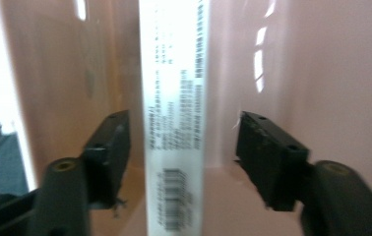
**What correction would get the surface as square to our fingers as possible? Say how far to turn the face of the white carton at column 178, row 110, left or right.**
Turn it 2 deg right.

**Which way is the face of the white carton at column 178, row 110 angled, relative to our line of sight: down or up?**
Down.

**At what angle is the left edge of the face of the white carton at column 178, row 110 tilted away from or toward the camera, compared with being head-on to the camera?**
3 deg toward.

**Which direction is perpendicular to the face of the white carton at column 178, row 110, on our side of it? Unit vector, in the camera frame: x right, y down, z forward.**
(0.08, 0.29, -0.95)

